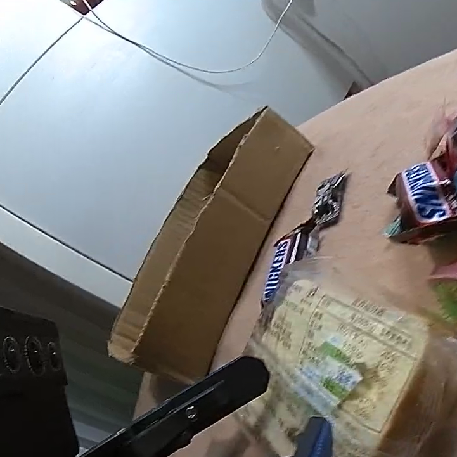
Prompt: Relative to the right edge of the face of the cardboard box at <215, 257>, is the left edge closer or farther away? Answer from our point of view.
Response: closer

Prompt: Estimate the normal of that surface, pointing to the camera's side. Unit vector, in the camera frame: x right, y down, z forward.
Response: [0.47, -0.12, -0.87]

